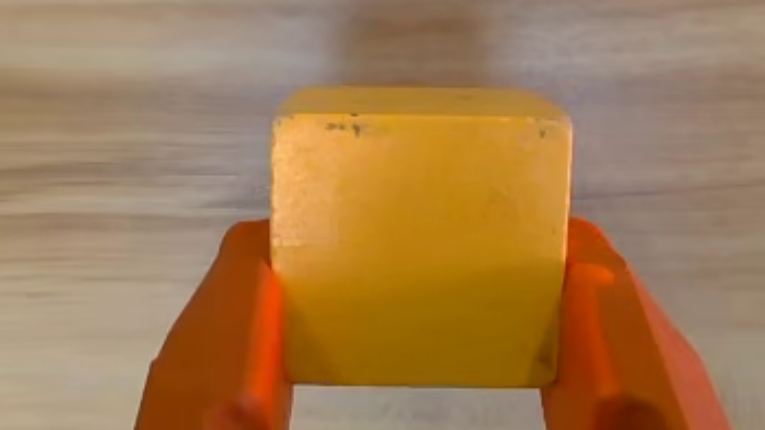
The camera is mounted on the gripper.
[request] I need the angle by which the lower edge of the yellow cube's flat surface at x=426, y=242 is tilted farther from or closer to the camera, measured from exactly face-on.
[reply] Farther by 16°
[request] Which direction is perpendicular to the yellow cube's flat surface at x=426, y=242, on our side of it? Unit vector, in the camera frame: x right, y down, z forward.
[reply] (-0.01, 0.25, -0.97)
